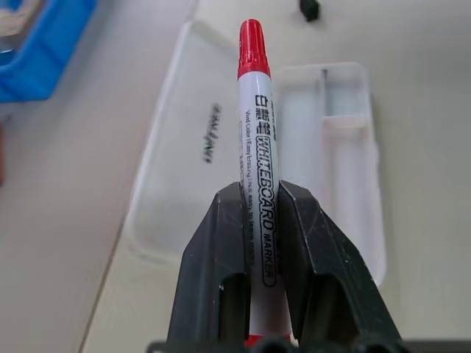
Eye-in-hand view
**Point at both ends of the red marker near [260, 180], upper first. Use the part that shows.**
[250, 19] and [270, 344]

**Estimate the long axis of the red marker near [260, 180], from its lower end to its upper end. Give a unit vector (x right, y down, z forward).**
(-0.02, -0.92, 0.39)

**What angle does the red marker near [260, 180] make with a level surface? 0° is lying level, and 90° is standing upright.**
4 degrees

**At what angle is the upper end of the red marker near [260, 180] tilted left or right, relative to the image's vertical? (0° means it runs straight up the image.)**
4 degrees left

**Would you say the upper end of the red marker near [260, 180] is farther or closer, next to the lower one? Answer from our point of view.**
Farther

